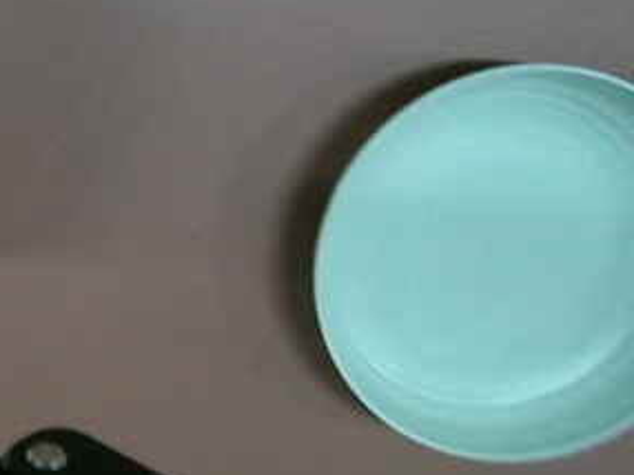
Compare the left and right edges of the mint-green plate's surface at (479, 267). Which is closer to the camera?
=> Left.
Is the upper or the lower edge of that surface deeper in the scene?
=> Lower.
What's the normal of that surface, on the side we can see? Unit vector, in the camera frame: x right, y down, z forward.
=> x=0.41, y=0.33, z=-0.85
